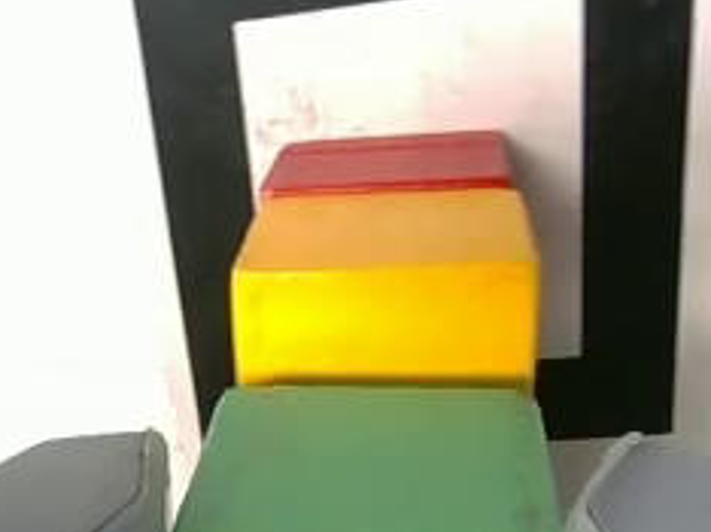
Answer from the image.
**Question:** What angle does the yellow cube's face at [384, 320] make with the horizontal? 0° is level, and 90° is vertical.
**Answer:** 18 degrees.

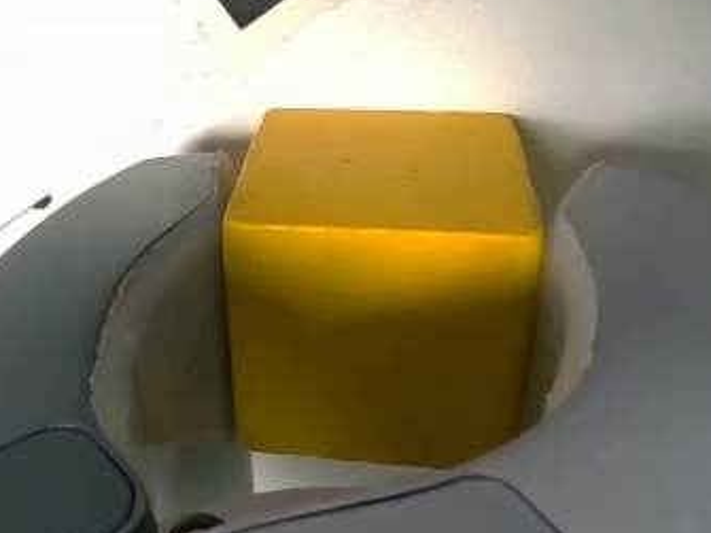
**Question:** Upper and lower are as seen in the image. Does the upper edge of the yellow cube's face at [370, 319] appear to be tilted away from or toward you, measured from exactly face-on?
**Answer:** Toward me.

